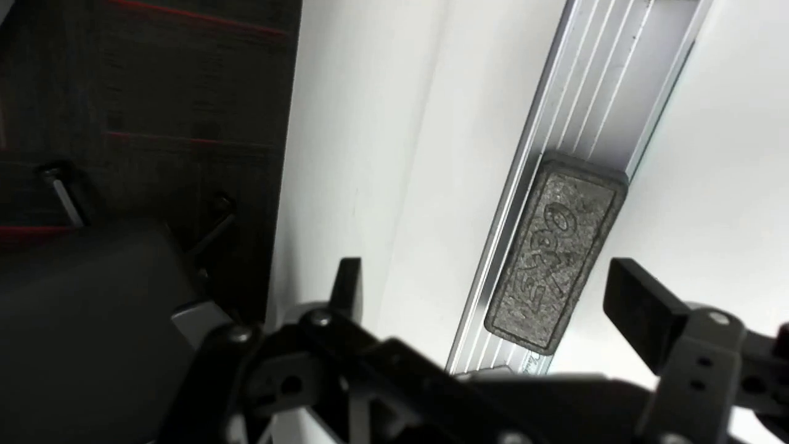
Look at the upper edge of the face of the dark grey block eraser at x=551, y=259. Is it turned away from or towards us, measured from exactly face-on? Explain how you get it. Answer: Normal (right, down, forward): (-0.35, 0.28, -0.90)
Result: towards
